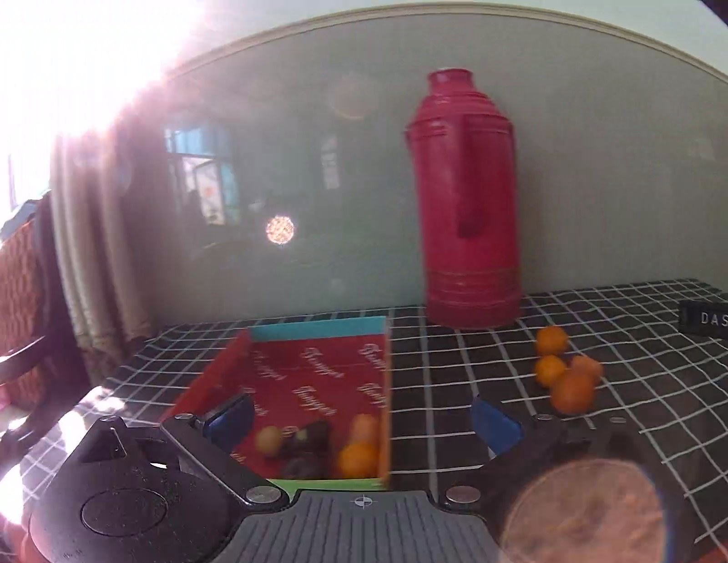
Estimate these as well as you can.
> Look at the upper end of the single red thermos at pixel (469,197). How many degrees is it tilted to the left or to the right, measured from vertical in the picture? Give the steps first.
Ends: upper (451,68); lower (475,329)
Result: Left by 5 degrees
